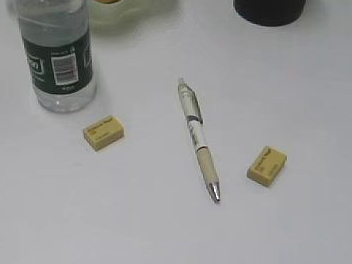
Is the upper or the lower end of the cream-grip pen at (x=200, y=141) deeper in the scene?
upper

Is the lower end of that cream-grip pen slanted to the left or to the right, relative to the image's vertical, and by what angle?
right by 15°

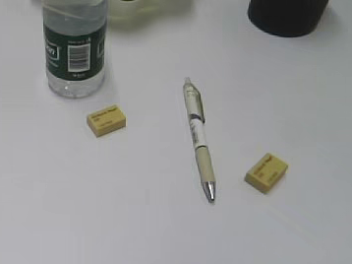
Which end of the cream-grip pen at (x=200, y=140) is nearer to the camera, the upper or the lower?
lower

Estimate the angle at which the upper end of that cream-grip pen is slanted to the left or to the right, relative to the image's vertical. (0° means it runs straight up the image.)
left by 10°

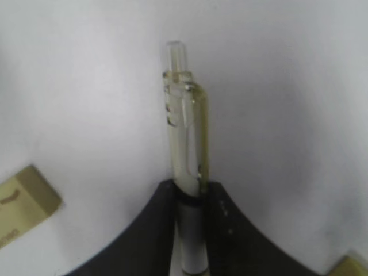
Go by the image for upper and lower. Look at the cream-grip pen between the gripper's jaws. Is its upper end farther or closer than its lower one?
closer

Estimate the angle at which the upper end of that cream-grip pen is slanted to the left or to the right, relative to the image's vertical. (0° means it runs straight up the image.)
left by 4°

